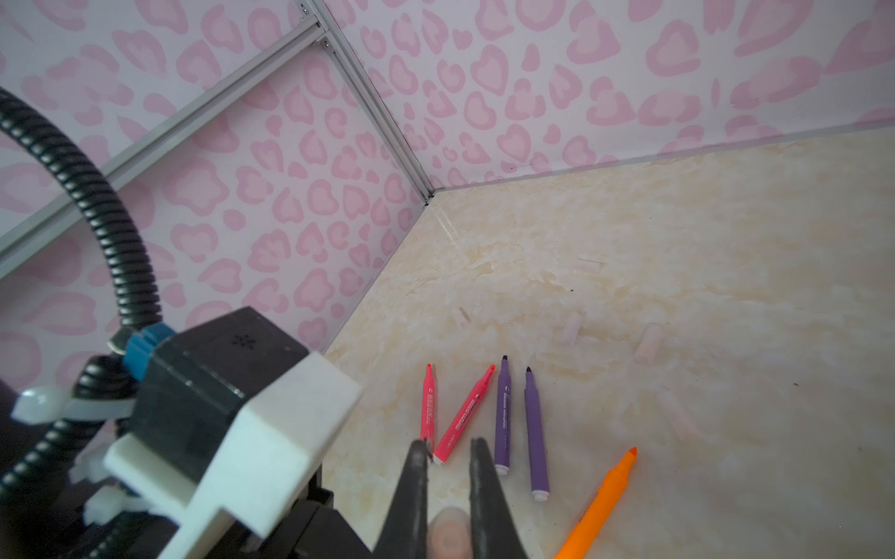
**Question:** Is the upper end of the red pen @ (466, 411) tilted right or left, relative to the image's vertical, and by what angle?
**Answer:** Right by 31 degrees

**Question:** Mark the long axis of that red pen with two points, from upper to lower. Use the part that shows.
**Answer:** (494, 365) and (436, 462)

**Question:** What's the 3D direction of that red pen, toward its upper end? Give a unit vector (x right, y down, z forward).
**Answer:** (0.58, -0.74, 0.35)

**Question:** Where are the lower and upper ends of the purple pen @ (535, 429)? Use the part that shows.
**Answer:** (542, 501) and (528, 367)

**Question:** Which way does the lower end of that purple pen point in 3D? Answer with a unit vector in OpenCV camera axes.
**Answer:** (-0.08, 0.72, -0.69)

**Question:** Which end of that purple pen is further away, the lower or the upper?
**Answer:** The upper end

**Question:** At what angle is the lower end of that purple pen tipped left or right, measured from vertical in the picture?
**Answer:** Right by 6 degrees

